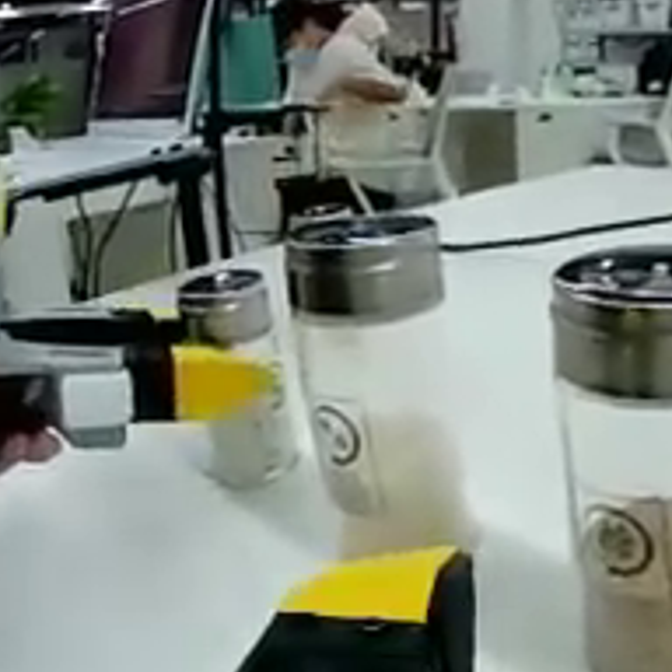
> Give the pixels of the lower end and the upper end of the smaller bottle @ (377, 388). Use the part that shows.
(414, 555) and (353, 218)
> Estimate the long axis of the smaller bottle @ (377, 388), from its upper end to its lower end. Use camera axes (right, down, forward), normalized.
[0.15, 0.95, 0.29]
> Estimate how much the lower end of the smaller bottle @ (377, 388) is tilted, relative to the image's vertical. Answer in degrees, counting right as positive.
10
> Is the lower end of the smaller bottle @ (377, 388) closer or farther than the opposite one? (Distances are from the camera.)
farther
